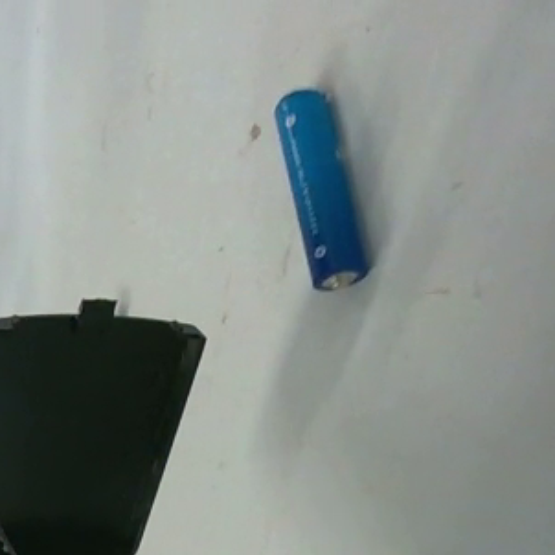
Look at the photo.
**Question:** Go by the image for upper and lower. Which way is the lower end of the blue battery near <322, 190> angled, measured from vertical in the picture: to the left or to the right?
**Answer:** right

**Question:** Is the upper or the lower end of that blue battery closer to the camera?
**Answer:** lower

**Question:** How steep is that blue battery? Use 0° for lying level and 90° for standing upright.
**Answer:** 1°

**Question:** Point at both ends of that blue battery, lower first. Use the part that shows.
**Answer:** <348, 286> and <295, 91>

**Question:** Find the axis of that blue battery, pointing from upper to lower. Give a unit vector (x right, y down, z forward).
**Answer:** [0.23, 0.89, -0.40]

